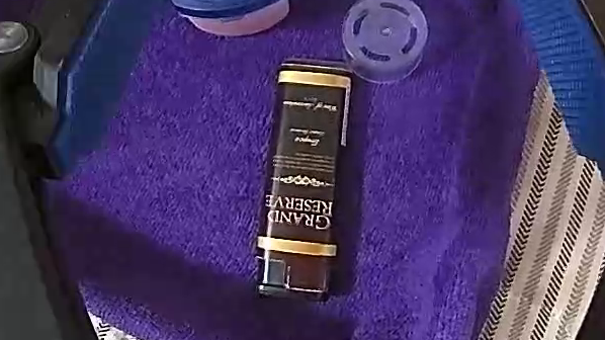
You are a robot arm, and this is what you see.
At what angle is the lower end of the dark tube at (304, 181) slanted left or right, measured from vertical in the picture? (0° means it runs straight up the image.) Left by 8 deg
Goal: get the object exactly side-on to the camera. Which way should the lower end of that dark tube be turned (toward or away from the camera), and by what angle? Turn it away from the camera by 2 deg
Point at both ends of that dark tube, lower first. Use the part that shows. (286, 297) and (320, 63)
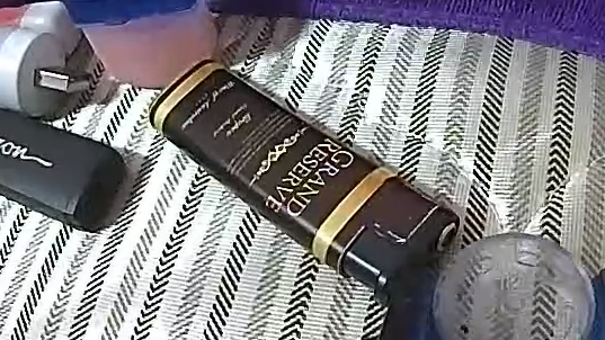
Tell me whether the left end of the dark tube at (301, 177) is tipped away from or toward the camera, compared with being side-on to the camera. Away from the camera
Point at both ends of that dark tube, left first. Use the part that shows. (172, 76) and (435, 272)
